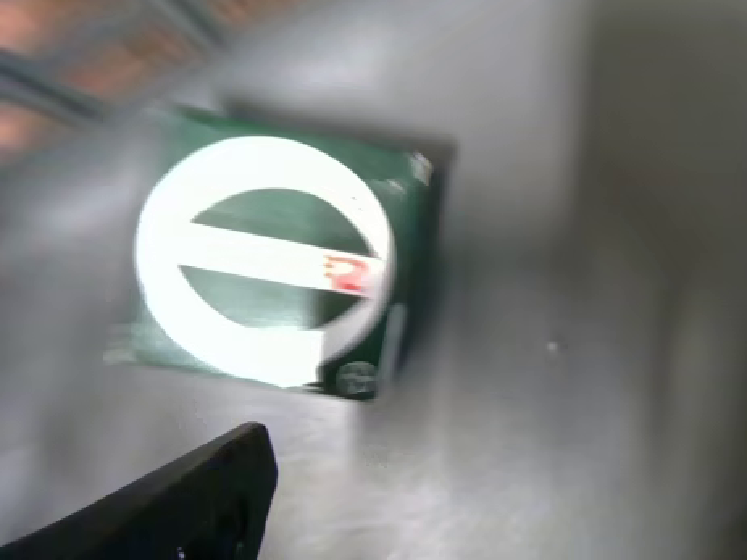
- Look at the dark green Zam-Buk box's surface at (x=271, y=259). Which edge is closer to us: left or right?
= right
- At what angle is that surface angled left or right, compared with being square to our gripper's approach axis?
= right by 6°
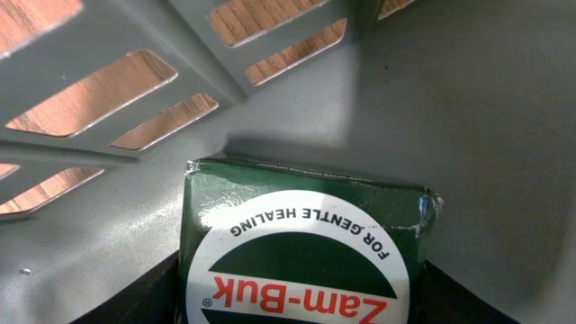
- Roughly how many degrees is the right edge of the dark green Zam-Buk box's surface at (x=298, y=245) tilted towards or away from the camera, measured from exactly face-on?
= 0°
